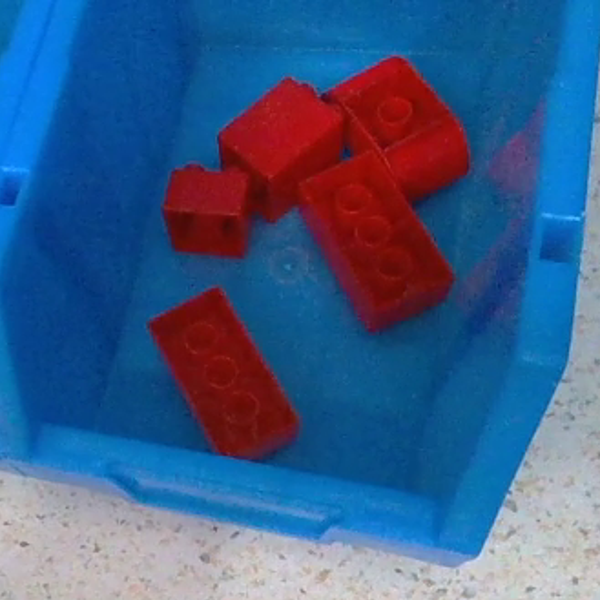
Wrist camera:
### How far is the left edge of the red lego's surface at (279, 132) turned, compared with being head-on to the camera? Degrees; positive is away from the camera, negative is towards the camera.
3

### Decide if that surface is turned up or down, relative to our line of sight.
Up

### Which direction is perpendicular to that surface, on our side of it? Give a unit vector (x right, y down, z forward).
[0.01, -0.44, -0.90]

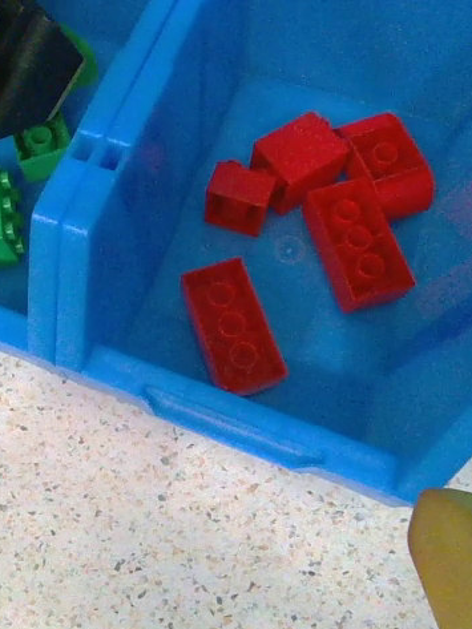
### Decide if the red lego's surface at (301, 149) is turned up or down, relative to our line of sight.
Up

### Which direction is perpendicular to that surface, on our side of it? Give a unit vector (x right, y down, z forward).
[0.08, -0.32, -0.94]

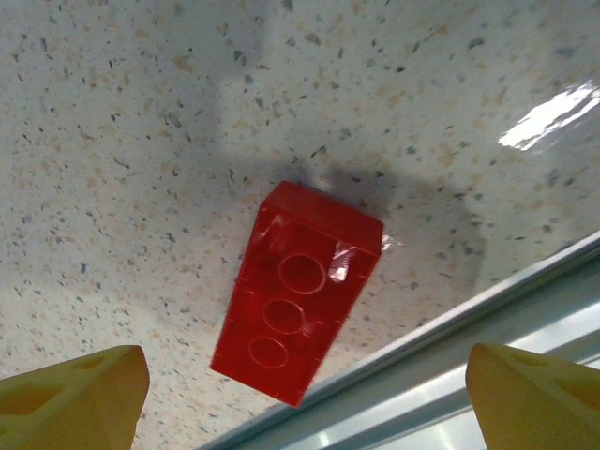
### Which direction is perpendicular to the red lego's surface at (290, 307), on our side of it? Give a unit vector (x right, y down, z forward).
[-0.26, 0.41, -0.88]

